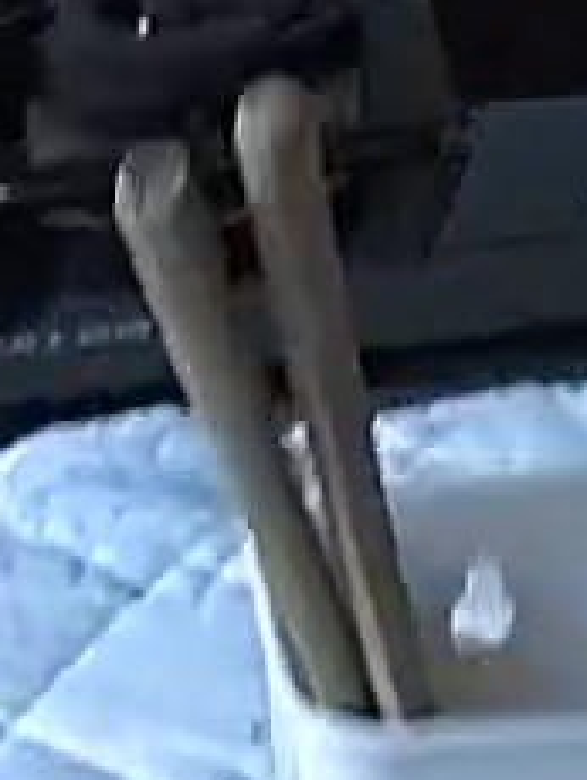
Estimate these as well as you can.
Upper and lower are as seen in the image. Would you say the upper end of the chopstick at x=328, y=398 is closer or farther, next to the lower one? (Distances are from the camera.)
Closer

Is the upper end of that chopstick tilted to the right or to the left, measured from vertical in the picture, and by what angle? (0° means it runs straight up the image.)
13° to the left

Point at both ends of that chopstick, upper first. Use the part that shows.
x=259, y=75 and x=407, y=720

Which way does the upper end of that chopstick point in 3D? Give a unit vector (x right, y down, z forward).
x=-0.17, y=-0.65, z=-0.74

